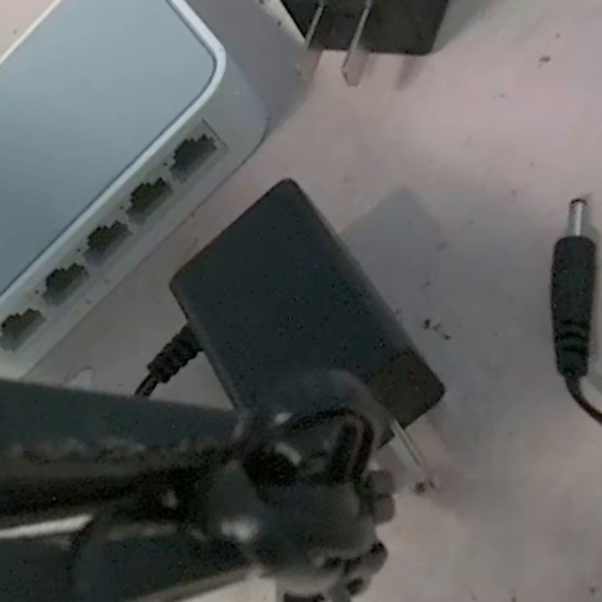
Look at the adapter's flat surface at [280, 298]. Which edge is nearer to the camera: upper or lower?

lower

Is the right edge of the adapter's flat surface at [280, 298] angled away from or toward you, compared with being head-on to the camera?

toward

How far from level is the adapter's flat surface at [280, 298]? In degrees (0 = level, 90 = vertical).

2°

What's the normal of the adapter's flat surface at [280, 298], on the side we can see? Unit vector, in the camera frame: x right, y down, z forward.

[-0.41, -0.43, -0.81]

